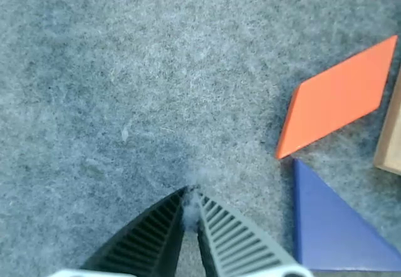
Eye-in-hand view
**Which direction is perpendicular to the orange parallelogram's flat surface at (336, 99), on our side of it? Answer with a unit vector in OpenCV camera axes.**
[-0.02, -0.10, -1.00]

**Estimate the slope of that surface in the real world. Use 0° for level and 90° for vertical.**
3°.

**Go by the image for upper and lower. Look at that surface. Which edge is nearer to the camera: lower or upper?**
The lower edge.

